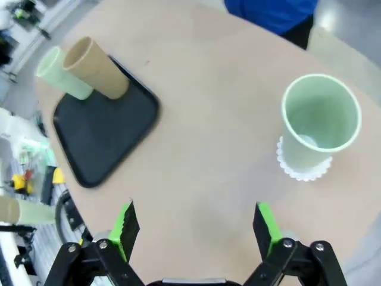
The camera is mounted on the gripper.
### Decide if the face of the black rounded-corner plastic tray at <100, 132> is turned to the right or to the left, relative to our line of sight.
to the left

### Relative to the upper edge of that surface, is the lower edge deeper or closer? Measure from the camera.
closer

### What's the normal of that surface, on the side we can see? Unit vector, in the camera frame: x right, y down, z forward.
[-0.32, -0.32, -0.89]

